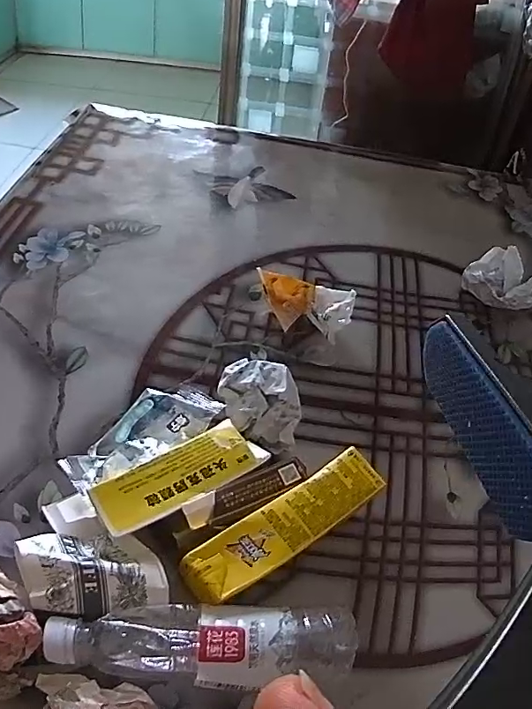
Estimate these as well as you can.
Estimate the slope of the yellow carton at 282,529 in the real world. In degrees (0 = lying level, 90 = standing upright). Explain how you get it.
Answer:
Ends: left 190,588; right 370,462
Axis, right to left (right, down, forward): x=-0.77, y=0.47, z=-0.43
Up: x=0.13, y=-0.60, z=-0.79
Result: 3 degrees.
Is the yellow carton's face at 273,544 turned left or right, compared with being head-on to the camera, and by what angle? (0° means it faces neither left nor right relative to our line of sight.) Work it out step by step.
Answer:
Normal (right, down, forward): x=0.15, y=-0.51, z=-0.85
Result: Right by 10 degrees.
